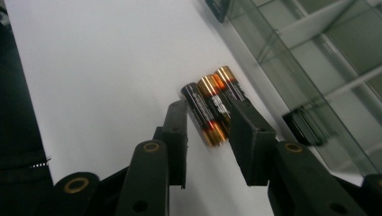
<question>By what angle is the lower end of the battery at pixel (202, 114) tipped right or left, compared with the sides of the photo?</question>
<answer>28° right</answer>
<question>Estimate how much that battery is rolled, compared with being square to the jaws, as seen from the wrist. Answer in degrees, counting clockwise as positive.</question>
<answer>-31</answer>
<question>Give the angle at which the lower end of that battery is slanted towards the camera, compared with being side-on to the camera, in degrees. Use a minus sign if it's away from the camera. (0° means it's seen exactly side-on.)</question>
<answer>10</answer>
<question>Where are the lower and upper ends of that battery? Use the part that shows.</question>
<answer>(219, 145) and (186, 84)</answer>
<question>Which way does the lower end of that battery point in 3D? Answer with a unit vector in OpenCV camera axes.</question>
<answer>x=0.45, y=0.87, z=-0.22</answer>
